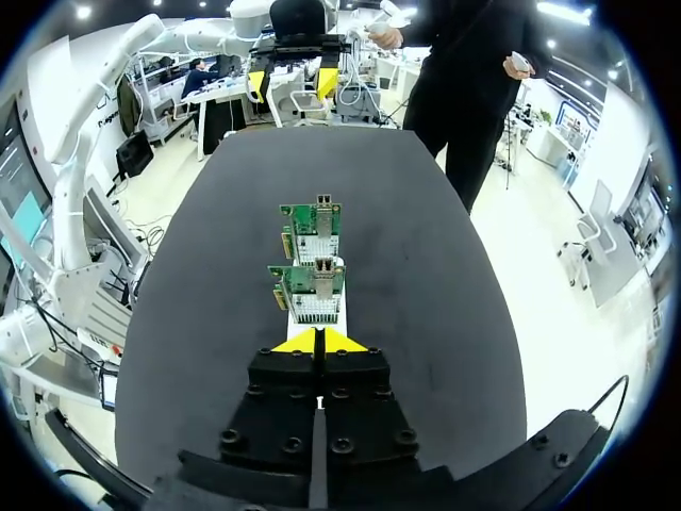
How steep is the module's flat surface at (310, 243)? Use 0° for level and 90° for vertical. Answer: 85°
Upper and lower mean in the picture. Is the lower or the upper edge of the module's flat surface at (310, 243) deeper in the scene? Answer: lower
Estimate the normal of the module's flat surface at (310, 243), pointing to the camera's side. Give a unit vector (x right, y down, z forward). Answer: [-0.01, 0.77, -0.64]
